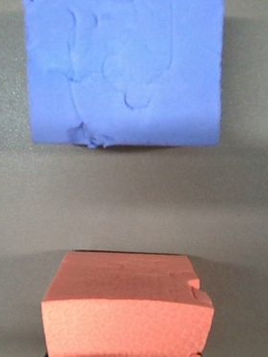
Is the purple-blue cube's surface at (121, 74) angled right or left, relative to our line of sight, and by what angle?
Left by 2 degrees
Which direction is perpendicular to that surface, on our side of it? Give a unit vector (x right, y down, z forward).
[-0.01, 0.08, -1.00]
